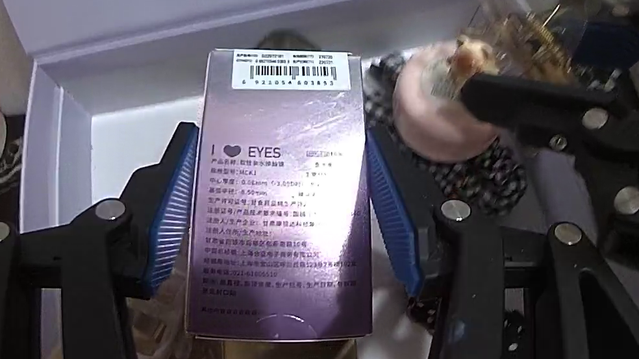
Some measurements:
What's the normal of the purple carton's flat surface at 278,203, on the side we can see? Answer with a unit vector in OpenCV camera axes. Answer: x=0.15, y=-0.22, z=-0.96
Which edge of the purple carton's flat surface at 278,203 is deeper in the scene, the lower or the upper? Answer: upper
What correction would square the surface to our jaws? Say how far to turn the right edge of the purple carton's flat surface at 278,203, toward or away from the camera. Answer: turn it toward the camera by 3°
